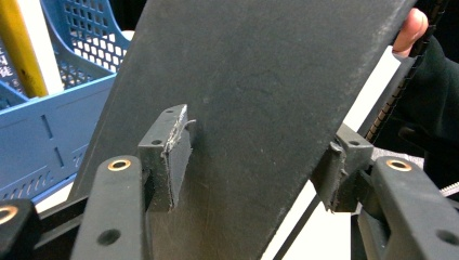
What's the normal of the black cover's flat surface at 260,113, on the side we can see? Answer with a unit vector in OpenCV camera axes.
[-0.61, -0.11, -0.78]
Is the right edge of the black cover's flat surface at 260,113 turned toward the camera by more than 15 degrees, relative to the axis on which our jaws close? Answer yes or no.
Yes.
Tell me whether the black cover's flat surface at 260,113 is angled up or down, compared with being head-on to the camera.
Up.
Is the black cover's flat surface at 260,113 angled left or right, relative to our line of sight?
Left.
